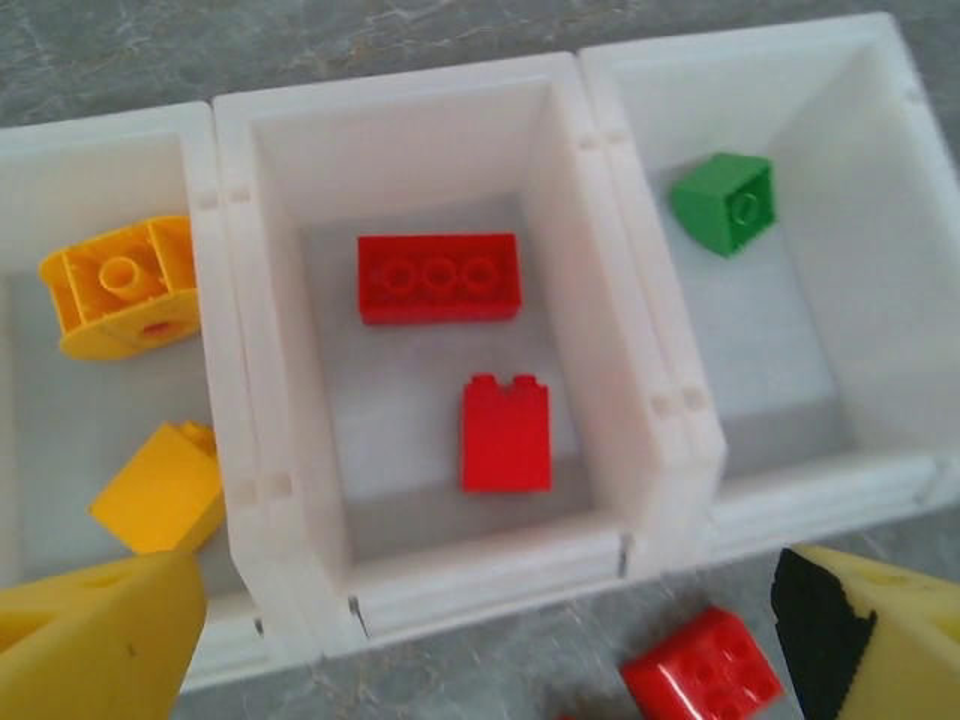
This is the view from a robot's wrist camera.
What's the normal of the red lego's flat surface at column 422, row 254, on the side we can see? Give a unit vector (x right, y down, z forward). [0.13, -0.11, -0.99]
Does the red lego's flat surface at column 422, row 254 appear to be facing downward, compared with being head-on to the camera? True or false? False
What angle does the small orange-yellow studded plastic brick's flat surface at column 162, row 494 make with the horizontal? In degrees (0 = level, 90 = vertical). 2°
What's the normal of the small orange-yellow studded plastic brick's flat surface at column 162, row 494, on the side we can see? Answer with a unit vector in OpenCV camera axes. [0.07, -0.22, -0.97]
